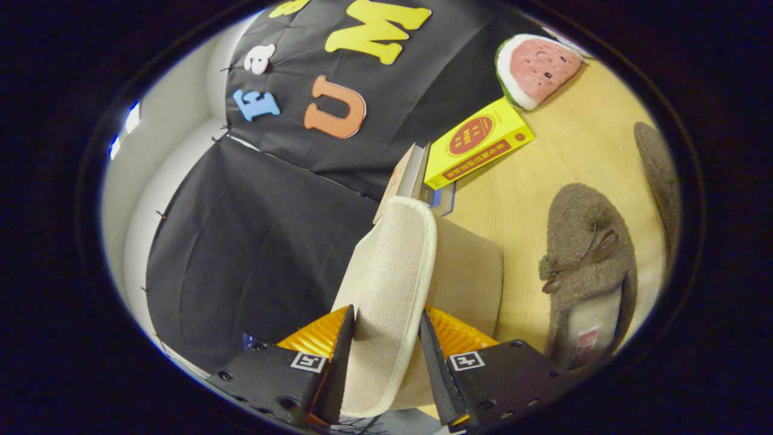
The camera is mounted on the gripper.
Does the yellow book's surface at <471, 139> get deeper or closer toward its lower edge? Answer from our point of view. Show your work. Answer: Normal (right, down, forward): (-0.81, -0.45, -0.37)
Result: Closer.
